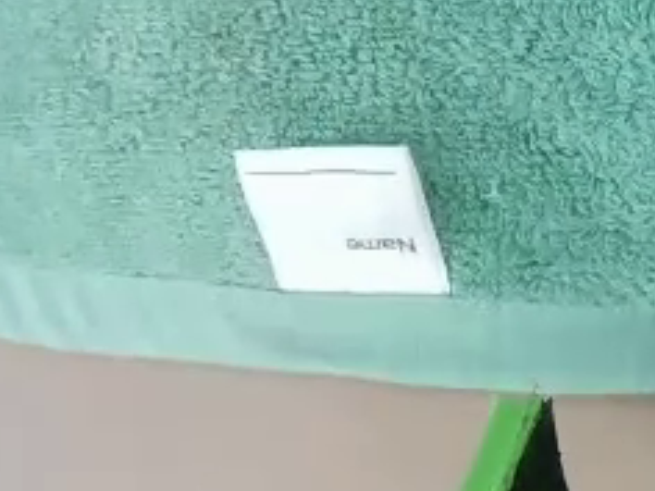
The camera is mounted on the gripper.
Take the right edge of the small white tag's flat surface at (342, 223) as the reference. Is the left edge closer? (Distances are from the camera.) Nope.
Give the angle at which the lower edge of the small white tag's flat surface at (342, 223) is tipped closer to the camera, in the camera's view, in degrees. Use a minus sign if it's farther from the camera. -21
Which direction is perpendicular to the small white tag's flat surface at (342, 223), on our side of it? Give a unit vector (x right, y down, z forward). (-0.35, 0.35, -0.87)
